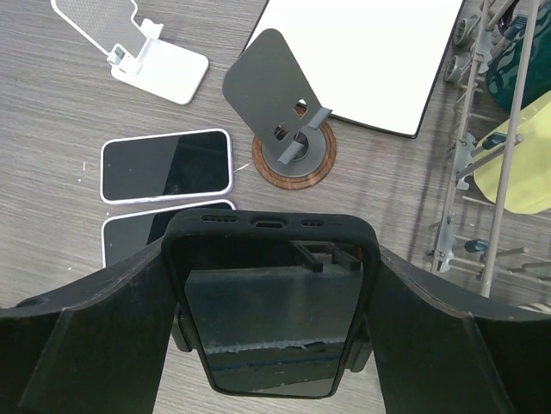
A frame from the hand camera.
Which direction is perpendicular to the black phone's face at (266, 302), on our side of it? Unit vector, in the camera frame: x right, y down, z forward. (-0.01, 0.55, -0.84)
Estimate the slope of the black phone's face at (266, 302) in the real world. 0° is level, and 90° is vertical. 44°
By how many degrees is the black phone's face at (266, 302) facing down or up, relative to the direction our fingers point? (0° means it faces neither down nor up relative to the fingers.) 17° up
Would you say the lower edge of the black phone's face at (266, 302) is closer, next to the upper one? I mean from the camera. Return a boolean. false
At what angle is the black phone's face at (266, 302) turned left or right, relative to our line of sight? 2° left
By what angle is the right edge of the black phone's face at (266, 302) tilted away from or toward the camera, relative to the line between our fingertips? 0°
